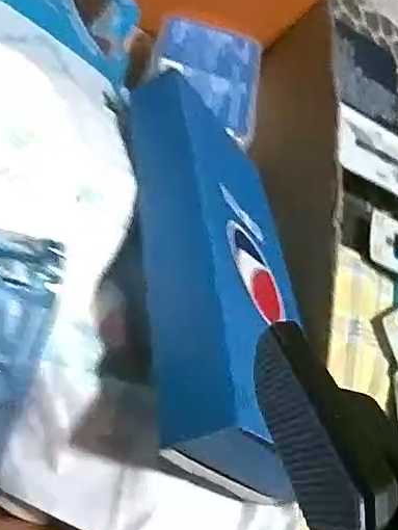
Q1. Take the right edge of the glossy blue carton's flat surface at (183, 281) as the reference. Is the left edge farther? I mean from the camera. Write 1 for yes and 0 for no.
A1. 1

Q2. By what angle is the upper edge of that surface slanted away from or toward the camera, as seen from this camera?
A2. away by 33°

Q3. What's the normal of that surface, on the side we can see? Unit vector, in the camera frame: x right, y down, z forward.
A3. [-0.43, -0.51, -0.74]

